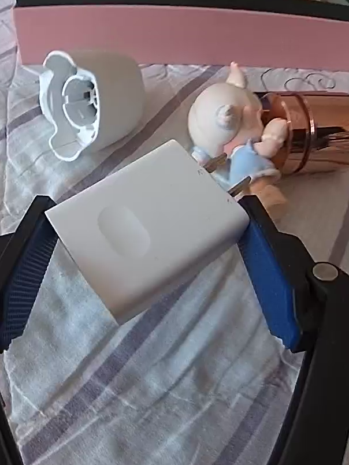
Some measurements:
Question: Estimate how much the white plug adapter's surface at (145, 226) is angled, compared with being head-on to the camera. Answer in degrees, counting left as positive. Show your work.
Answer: Normal (right, down, forward): (0.12, -0.37, -0.92)
Result: -3

